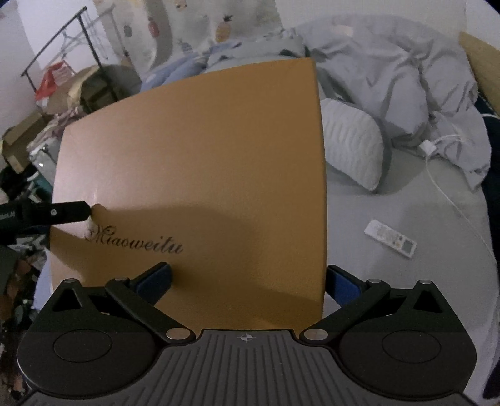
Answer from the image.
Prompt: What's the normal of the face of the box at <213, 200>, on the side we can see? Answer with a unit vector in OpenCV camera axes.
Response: x=-0.26, y=-0.13, z=-0.96

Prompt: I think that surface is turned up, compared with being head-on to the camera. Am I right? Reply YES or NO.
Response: YES

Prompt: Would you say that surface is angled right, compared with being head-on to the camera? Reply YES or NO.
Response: NO

